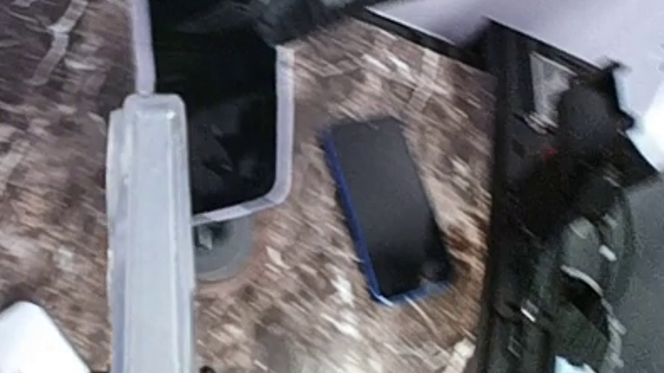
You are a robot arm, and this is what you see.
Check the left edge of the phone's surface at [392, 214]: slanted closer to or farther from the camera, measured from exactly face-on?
closer to the camera

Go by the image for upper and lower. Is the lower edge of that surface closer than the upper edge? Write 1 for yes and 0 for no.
1

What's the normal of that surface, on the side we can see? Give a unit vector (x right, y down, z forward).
[0.34, -0.43, -0.84]

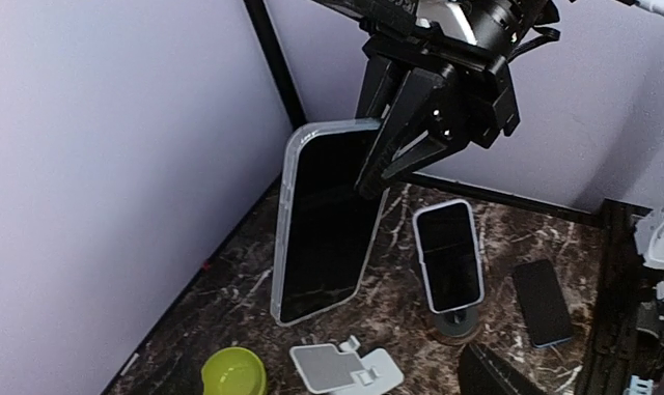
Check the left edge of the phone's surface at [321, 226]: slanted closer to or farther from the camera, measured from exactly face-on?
closer to the camera

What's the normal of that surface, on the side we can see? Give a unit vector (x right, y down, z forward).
[0.56, 0.49, -0.67]

